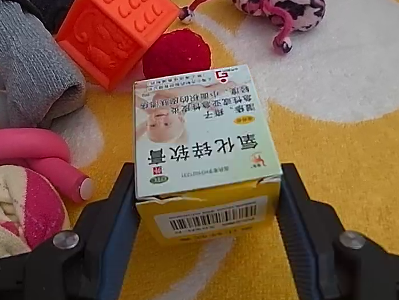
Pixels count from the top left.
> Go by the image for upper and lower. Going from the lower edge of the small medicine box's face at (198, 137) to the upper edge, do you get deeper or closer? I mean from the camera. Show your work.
Normal (right, down, forward): x=-0.09, y=-0.57, z=-0.82
Result: deeper
